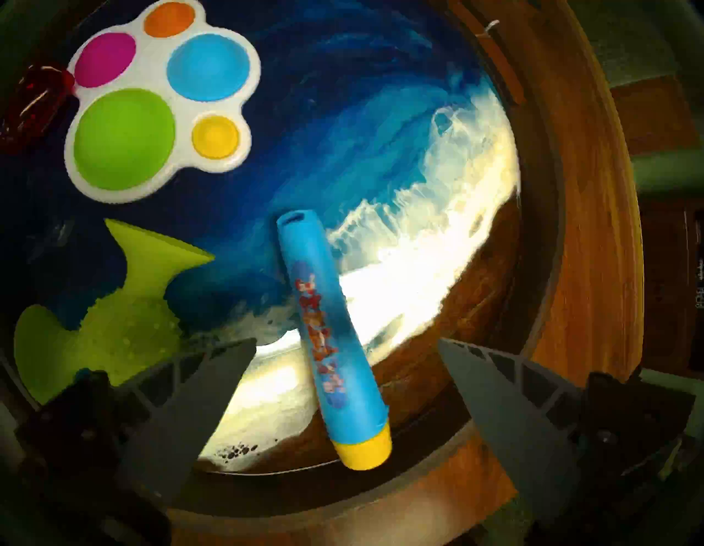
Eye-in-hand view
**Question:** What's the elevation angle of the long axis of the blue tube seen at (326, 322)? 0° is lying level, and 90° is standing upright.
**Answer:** 10 degrees

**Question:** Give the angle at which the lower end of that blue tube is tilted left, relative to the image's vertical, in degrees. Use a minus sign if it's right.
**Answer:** -16

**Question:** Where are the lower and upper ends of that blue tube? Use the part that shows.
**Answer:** (362, 443) and (294, 211)

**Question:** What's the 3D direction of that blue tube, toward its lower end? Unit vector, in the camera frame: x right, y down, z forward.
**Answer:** (0.28, 0.96, -0.05)

